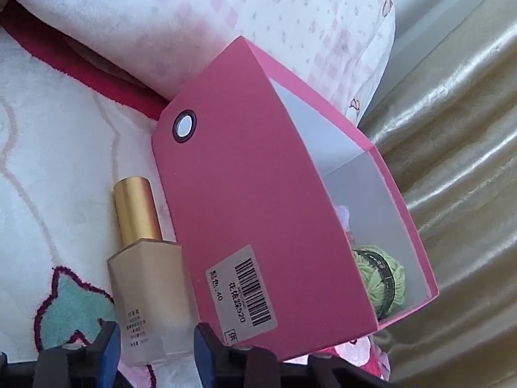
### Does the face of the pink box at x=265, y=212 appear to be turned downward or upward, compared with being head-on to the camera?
Up

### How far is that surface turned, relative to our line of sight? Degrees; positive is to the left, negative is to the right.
34

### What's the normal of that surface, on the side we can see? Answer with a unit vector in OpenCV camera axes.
x=-0.58, y=-0.17, z=-0.80

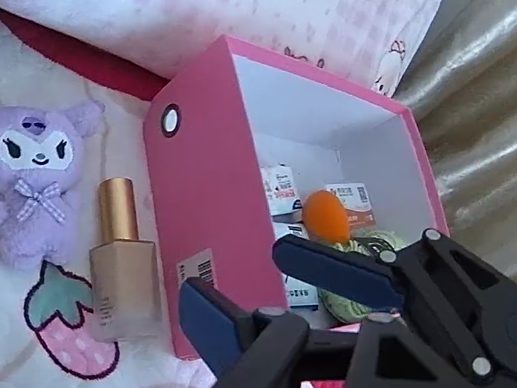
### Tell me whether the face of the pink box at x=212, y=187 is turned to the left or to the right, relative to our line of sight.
Left

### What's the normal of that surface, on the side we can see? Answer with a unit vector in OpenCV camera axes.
x=-0.69, y=-0.08, z=-0.72

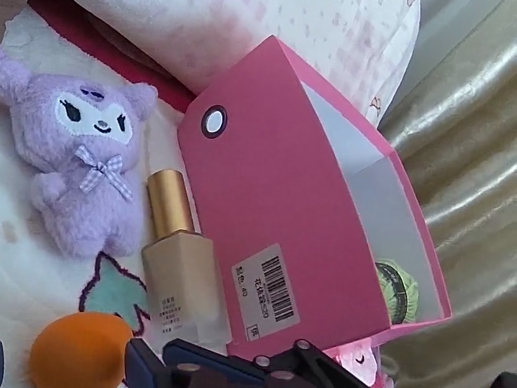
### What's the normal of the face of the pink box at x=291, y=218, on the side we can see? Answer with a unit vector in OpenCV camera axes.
x=-0.56, y=-0.20, z=-0.80

